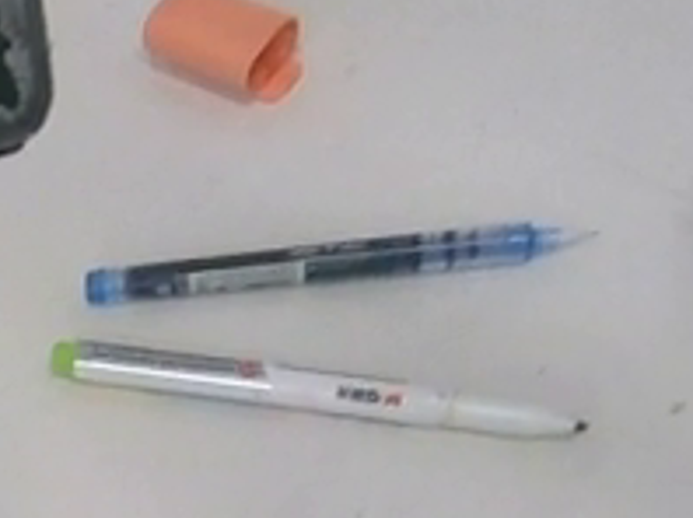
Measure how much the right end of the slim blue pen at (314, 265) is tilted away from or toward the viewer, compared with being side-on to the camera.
Toward by 1°.

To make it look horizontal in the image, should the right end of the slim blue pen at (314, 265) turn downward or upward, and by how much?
Turn it down by 6°.

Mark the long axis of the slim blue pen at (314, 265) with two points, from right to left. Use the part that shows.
(575, 237) and (85, 290)

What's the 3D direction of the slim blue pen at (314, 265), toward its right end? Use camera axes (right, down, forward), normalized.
x=1.00, y=-0.06, z=0.00

